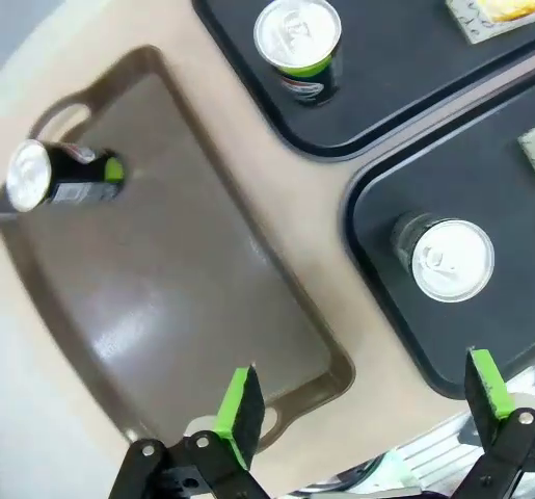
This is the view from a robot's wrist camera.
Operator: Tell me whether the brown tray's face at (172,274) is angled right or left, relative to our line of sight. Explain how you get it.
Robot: Normal (right, down, forward): (-0.18, 0.17, -0.97)
Result: left
